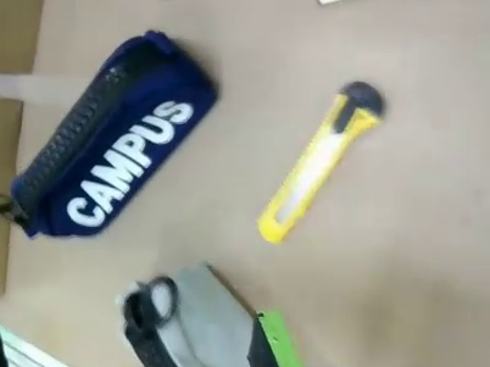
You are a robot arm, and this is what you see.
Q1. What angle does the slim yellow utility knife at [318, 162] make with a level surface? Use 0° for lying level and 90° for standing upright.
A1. 3°

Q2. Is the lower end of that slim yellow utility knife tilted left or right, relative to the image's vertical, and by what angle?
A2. 35° left

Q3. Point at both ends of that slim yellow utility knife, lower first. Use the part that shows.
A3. [263, 237] and [369, 84]

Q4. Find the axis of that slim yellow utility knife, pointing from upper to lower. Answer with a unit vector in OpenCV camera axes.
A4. (-0.56, 0.79, 0.26)

